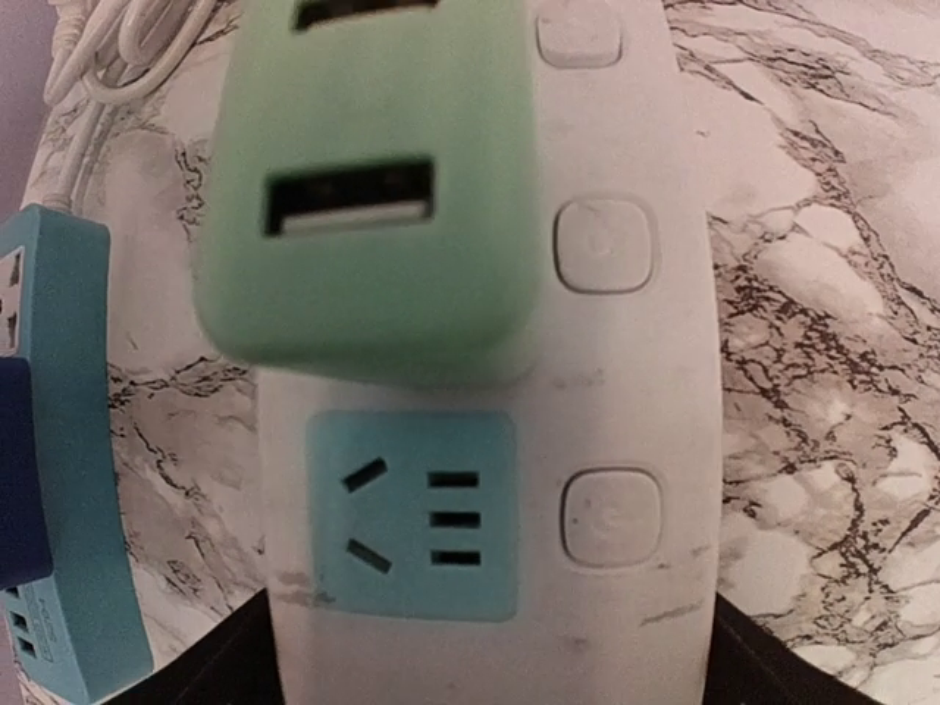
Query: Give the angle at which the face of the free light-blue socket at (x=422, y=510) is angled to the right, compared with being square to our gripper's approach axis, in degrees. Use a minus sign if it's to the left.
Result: -4
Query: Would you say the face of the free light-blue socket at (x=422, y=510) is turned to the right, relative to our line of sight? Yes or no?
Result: no
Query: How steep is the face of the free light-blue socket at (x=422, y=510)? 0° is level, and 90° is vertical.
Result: 6°
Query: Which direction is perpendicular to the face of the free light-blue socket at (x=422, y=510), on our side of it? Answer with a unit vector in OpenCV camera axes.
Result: [-0.10, -0.07, -0.99]
